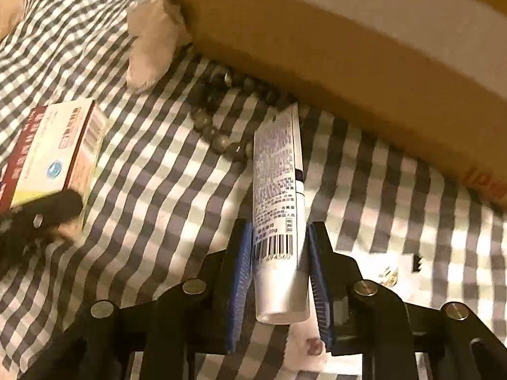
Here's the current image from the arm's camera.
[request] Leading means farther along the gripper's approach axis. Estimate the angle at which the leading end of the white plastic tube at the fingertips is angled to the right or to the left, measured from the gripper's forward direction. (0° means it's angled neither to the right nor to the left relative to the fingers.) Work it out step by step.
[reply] Ends: upper <282, 105>; lower <279, 324>
Axis, lower to upper (right, down, forward): (0.06, -0.84, 0.54)
Fingers: (0.08, -0.38, 0.92)
Result: to the right by 1°
